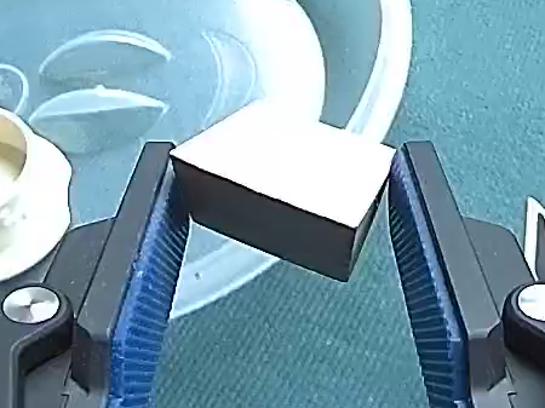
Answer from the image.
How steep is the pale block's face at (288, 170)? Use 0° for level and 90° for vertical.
24°

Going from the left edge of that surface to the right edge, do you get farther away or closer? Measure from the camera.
farther away

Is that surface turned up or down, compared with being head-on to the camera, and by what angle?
56° up

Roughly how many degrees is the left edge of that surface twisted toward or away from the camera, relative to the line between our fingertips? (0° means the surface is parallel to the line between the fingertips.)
5° toward the camera

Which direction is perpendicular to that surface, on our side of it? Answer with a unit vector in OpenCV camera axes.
[0.08, -0.80, -0.60]

